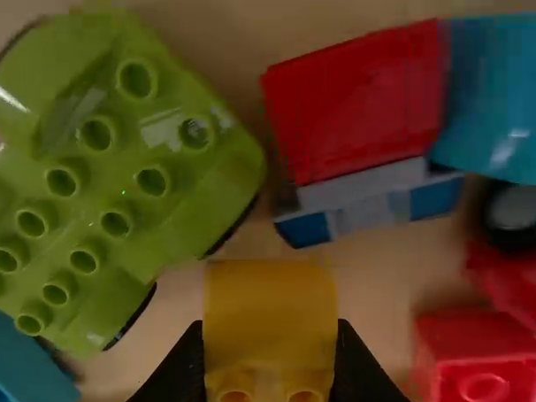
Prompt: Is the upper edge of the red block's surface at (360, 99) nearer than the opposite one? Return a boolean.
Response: True

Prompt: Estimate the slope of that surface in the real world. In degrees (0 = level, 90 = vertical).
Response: 11°

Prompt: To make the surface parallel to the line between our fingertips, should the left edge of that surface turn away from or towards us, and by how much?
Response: Turn it away from us by 1°

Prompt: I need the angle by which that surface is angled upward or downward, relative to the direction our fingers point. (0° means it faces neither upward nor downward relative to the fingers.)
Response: Down by 8°

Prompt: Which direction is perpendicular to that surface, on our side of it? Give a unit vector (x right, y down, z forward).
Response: (0.03, 0.52, -0.85)

